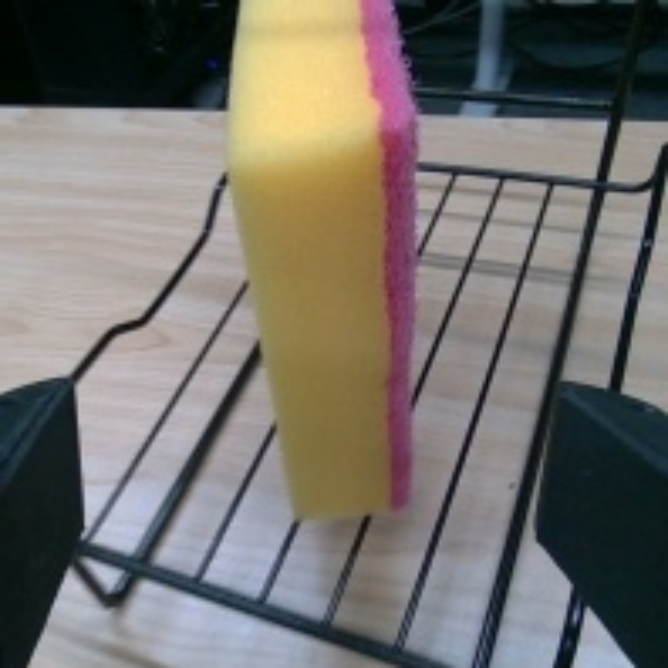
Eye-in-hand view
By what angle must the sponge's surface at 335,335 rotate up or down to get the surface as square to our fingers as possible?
Turn it up by 31 deg.
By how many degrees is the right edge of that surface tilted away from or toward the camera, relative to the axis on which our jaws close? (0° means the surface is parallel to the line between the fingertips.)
Toward by 3 deg.
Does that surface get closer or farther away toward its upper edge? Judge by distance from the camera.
Closer.
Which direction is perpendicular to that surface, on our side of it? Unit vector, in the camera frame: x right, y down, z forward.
[0.03, 0.69, -0.73]
